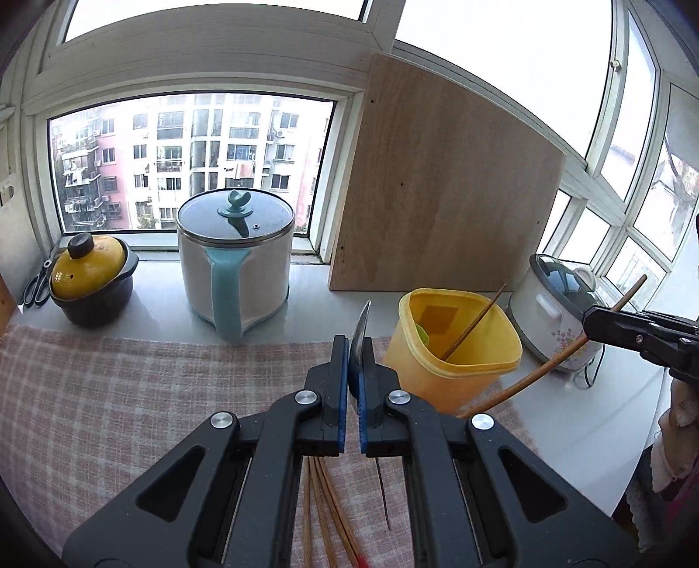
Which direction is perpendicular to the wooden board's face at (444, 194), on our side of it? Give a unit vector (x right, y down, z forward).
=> [0.26, 0.52, -0.81]
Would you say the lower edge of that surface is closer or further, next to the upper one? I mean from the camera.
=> further
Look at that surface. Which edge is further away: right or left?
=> the right edge
